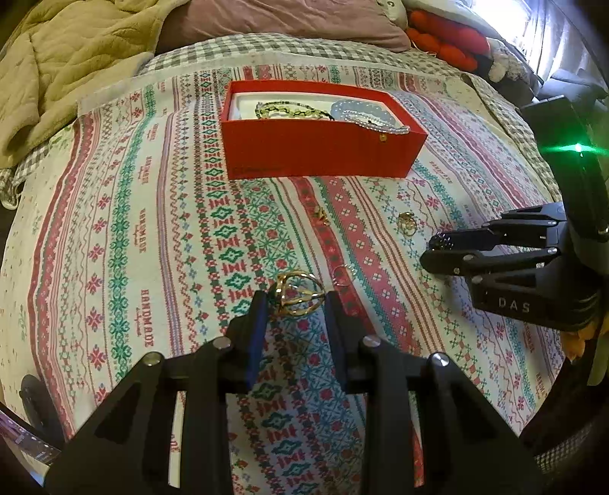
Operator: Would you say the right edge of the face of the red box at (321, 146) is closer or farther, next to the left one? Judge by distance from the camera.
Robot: Farther.
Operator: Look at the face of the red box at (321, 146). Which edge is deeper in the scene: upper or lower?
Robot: Lower.
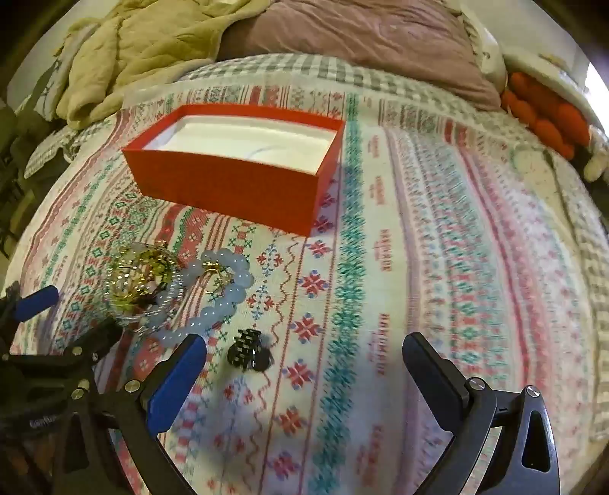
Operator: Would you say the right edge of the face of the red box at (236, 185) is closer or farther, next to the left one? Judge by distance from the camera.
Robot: Closer.
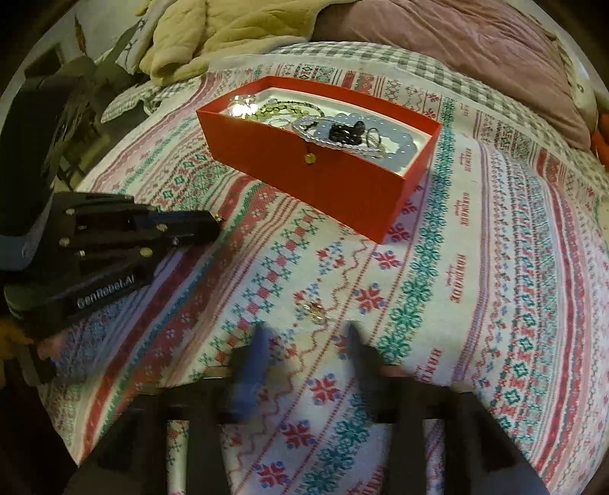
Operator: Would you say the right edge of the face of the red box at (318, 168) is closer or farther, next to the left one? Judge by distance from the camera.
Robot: Closer.
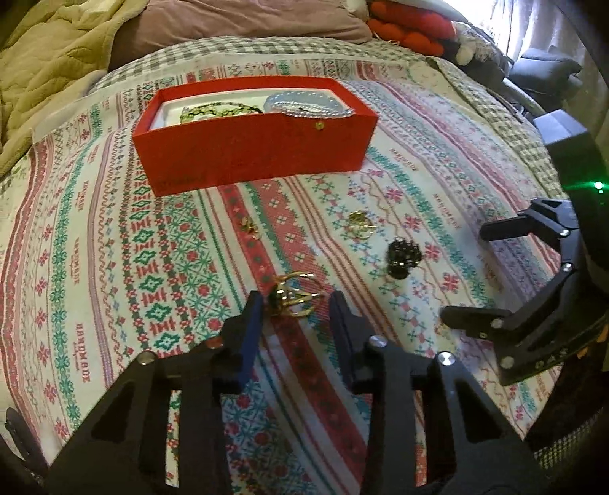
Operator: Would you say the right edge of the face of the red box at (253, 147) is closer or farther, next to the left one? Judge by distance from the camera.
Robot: Farther.
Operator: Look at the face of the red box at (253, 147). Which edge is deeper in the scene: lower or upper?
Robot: Lower.
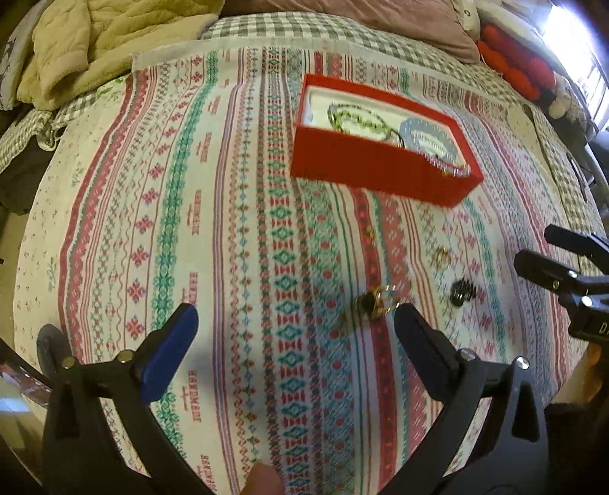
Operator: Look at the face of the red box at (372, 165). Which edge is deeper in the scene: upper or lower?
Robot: Lower.
